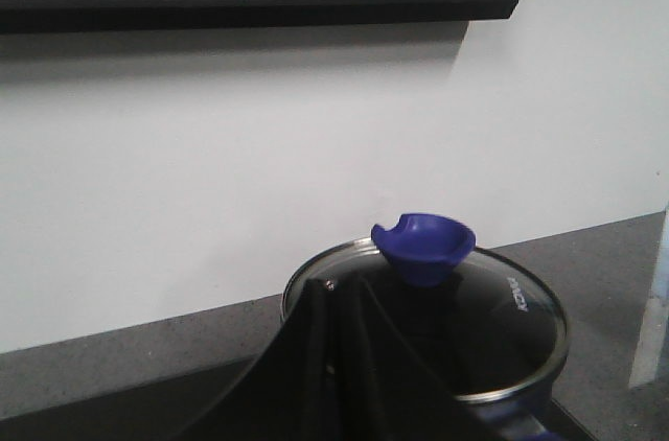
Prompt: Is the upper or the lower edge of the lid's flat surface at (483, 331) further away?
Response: upper

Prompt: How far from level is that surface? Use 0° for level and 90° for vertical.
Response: 2°

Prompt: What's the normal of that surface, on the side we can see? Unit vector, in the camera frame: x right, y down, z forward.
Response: x=0.01, y=-0.91, z=-0.42

